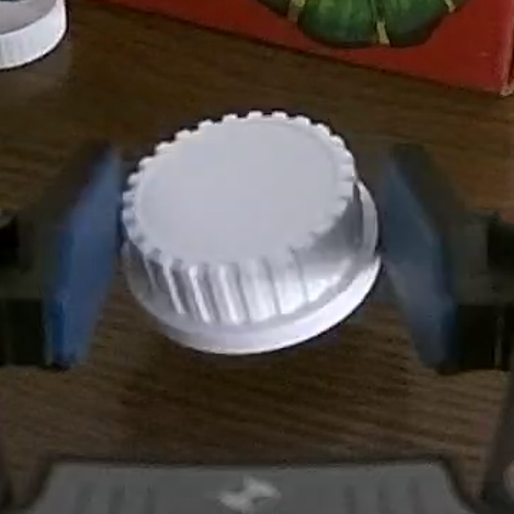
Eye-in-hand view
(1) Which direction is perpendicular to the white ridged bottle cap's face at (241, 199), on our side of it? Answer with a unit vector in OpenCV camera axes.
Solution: x=-0.06, y=-0.73, z=-0.69
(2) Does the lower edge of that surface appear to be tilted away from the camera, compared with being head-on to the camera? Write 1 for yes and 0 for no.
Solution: 0
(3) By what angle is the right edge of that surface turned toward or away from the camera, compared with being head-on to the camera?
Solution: 6 degrees toward the camera.
